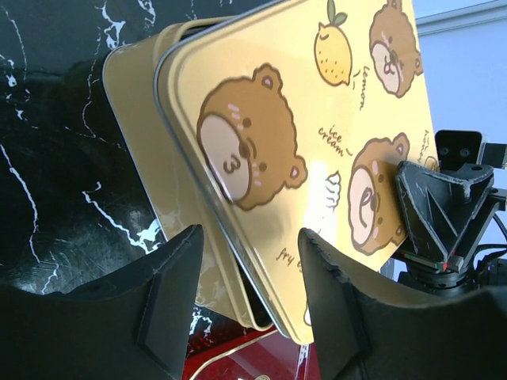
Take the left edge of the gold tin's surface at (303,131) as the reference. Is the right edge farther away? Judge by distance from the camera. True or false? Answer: true
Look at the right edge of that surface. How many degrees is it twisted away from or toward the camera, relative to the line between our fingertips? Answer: away by 36 degrees
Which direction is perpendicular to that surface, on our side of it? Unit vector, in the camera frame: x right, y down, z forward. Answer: x=0.59, y=0.13, z=-0.80
